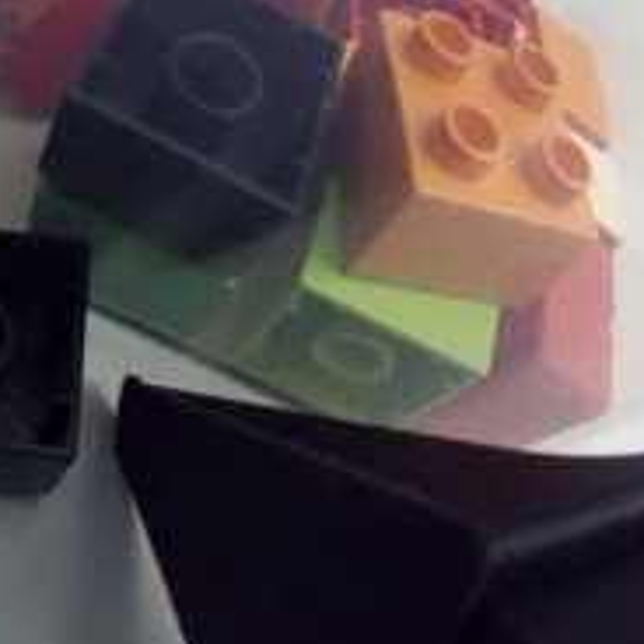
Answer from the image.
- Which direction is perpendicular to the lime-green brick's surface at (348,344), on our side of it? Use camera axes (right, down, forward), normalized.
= [-0.24, 0.81, -0.54]
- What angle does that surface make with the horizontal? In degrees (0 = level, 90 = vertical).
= 87 degrees.
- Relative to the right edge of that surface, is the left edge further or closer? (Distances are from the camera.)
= Further.
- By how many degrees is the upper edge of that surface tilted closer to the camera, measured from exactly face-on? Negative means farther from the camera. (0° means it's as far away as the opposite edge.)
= 58
